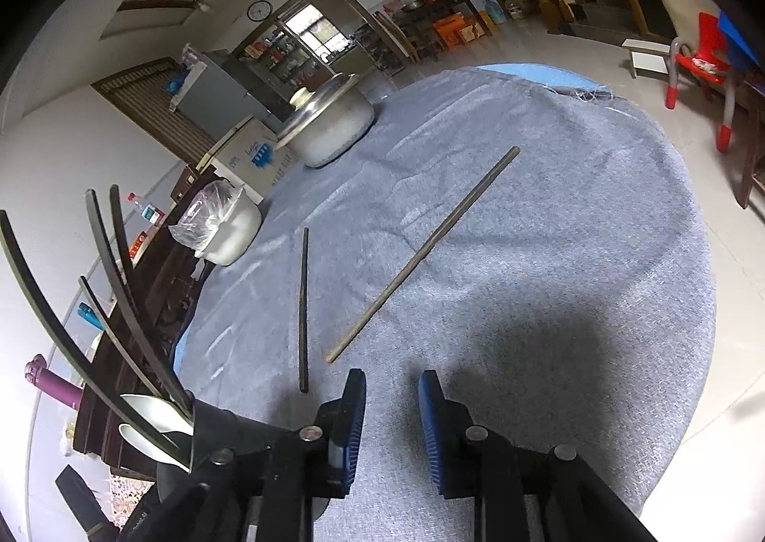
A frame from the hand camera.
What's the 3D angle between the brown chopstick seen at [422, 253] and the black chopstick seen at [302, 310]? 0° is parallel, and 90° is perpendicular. 68°.
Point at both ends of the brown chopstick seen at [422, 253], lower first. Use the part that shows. [327, 362] and [517, 146]
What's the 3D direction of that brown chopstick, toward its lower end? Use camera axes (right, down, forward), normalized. x=-0.66, y=0.75, z=-0.01
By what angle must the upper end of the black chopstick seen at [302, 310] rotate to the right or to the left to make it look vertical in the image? Turn it 1° to the left.
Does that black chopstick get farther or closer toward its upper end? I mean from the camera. Farther.
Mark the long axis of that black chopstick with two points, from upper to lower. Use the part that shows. [306, 227] and [304, 393]
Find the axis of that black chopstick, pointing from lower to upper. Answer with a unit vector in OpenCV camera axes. x=-0.17, y=-0.65, z=0.74
